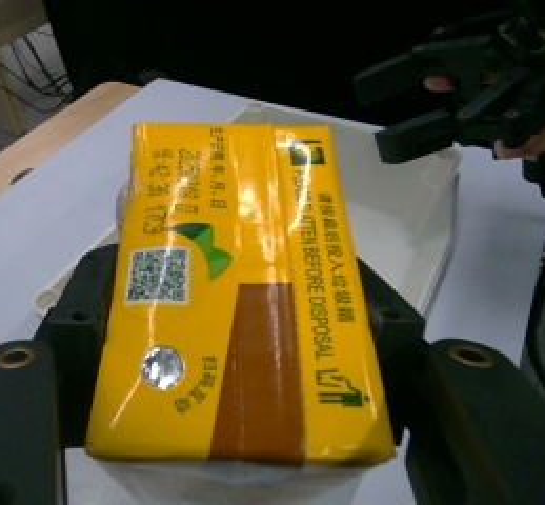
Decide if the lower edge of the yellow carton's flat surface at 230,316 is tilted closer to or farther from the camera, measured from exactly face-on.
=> closer
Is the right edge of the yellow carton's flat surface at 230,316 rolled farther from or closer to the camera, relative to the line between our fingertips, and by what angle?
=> closer by 2 degrees
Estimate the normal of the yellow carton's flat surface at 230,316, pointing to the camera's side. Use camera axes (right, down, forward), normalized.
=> [0.16, -0.51, -0.84]
